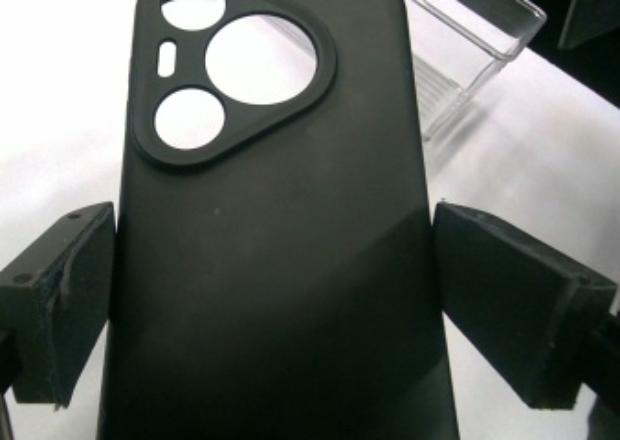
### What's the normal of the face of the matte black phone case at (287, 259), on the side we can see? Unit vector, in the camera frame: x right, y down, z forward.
(0.13, -0.23, -0.97)

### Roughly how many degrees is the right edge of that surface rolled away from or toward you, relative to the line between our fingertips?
Toward me by 3°

